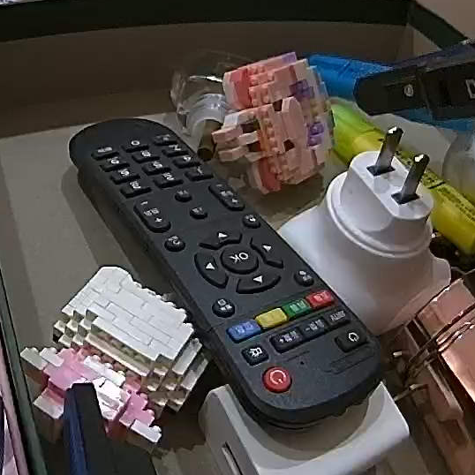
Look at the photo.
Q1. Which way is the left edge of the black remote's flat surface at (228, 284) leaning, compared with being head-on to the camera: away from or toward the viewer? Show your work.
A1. Normal (right, down, forward): (0.14, -0.76, -0.63)
Result: toward the viewer

